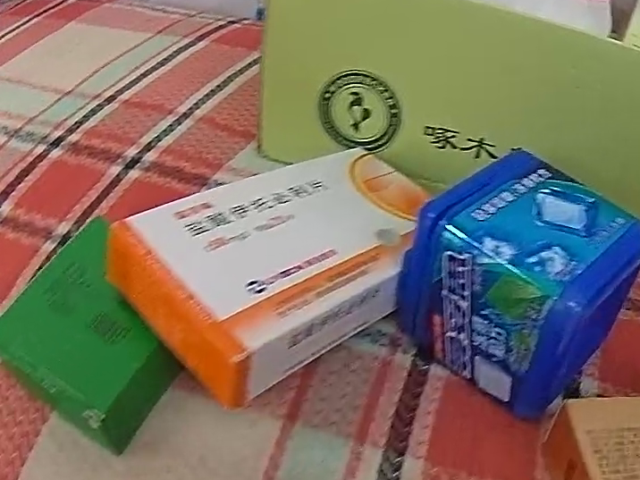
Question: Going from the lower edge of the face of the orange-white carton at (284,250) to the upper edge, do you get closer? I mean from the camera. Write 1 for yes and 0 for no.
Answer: 0

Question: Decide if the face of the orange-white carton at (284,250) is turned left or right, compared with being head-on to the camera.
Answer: right

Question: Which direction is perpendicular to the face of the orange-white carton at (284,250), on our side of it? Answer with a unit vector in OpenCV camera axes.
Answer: x=0.21, y=-0.80, z=-0.56

